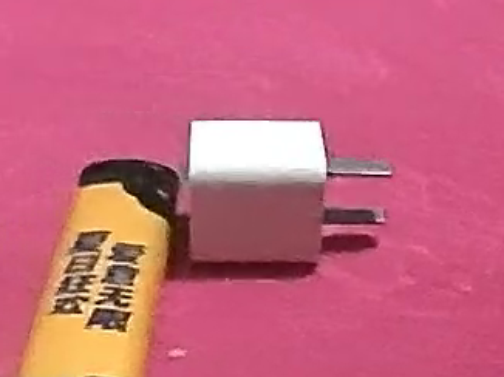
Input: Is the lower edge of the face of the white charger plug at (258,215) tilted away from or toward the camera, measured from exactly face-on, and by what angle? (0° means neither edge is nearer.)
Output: Away by 32°
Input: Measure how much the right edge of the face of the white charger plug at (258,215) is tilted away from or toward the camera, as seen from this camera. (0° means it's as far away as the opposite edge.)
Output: Away by 2°
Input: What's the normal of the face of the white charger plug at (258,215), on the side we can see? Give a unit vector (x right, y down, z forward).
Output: (0.03, 0.51, -0.86)
